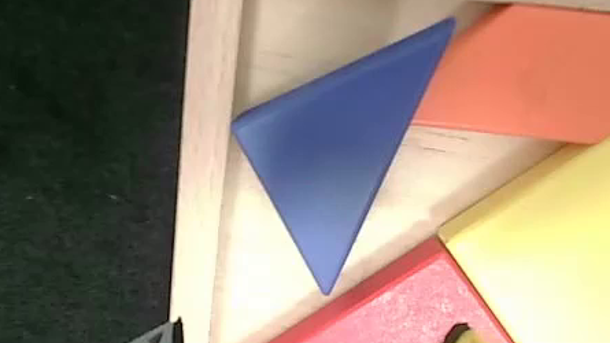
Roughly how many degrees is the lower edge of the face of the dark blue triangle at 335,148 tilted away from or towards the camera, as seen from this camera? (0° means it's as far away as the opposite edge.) 15 deg away
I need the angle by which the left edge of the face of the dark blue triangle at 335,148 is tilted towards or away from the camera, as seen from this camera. 4 deg towards
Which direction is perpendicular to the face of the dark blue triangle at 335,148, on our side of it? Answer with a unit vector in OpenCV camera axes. x=0.03, y=0.30, z=-0.95
